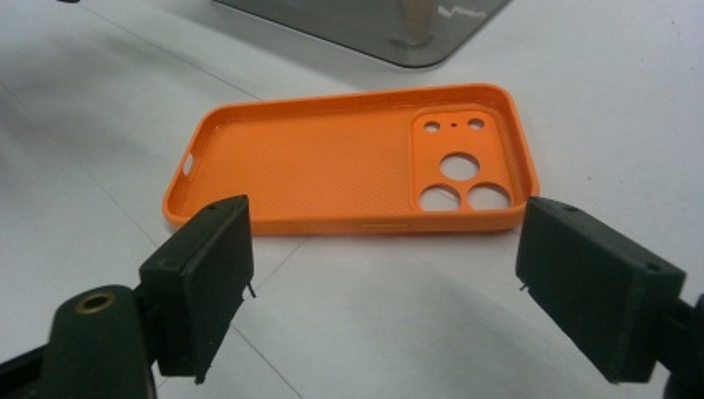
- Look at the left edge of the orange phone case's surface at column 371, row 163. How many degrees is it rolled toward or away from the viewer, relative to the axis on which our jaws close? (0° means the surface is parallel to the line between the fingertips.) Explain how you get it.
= Normal (right, down, forward): x=-0.13, y=-0.57, z=-0.81
Line between the fingertips: x=1.00, y=0.01, z=0.01
Result: away by 8 degrees
